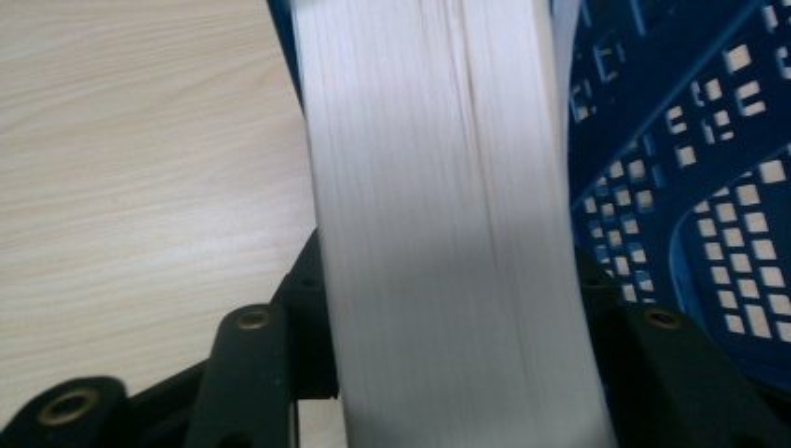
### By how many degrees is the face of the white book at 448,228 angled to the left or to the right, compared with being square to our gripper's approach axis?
1° to the right

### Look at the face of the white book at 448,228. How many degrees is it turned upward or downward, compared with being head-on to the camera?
3° upward

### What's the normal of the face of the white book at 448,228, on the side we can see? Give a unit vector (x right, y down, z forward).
x=0.02, y=-0.07, z=-1.00

